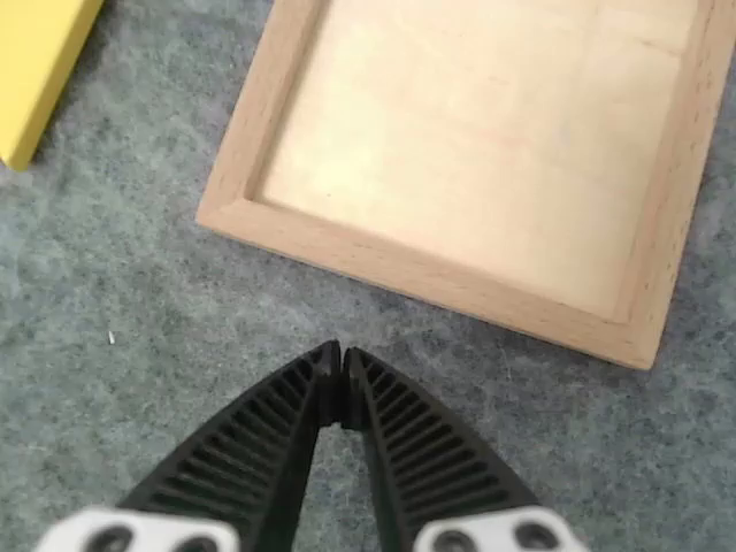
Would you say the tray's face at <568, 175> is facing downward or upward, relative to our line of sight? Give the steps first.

Normal (right, down, forward): [0.08, -0.08, -0.99]
Result: Up

